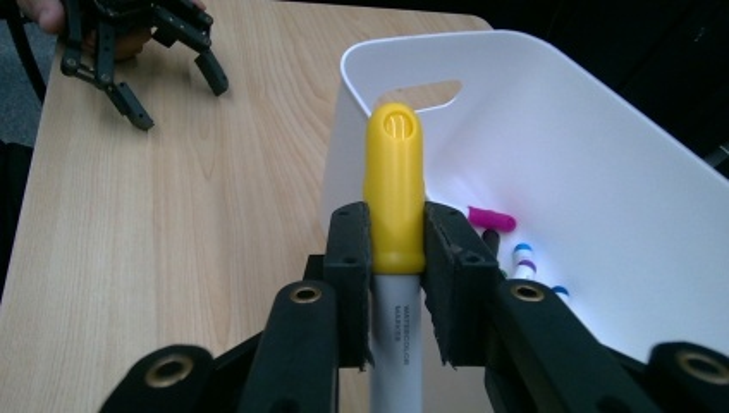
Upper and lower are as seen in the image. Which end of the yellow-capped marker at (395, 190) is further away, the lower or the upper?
the upper end
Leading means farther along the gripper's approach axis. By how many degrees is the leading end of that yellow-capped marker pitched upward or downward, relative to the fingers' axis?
59 deg upward
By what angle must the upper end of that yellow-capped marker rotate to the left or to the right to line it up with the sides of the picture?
0 deg
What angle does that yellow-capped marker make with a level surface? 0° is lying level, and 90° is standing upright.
23 deg
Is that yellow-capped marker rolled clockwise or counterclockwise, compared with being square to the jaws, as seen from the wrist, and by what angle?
1 deg clockwise
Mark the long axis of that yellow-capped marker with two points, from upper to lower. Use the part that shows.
(395, 103) and (395, 274)
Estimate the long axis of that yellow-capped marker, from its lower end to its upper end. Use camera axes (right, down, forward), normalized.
(0.02, -0.97, 0.25)
